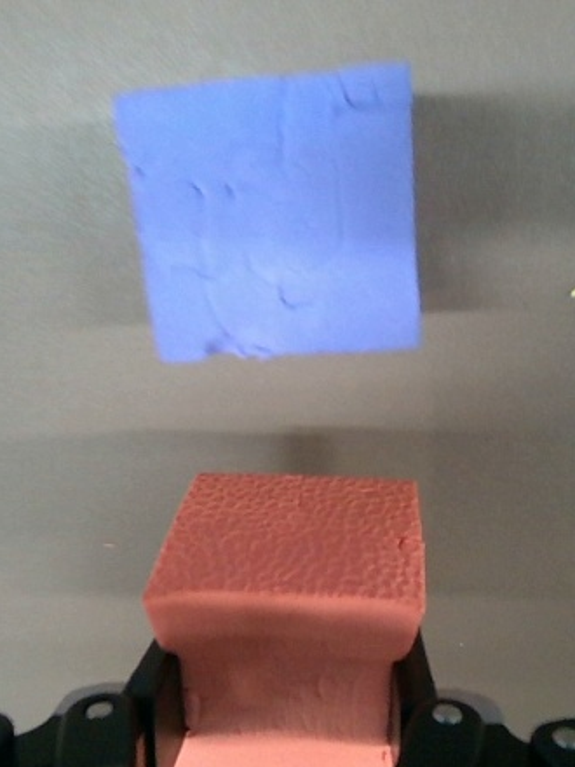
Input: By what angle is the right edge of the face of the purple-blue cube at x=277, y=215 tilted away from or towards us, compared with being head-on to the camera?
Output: Towards by 6°.
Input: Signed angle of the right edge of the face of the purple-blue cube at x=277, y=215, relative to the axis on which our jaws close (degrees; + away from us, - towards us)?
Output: -2
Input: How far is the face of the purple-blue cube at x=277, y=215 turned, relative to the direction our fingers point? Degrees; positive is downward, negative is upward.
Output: 17
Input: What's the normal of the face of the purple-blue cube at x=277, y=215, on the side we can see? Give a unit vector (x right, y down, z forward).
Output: x=-0.09, y=0.32, z=-0.94
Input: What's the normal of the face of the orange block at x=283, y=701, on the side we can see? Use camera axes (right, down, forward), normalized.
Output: x=-0.09, y=0.26, z=-0.96
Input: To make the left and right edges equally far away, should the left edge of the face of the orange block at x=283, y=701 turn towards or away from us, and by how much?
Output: Turn it towards us by 7°.
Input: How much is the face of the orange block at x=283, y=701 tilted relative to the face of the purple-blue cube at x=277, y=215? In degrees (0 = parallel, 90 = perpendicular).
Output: 4°.
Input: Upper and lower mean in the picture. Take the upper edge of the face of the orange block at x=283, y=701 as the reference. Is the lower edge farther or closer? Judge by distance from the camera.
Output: Farther.
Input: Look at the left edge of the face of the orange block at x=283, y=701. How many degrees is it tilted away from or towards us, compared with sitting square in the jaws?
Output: Away by 2°.
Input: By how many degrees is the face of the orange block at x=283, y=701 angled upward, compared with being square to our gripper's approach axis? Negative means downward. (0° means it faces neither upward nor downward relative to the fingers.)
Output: -13
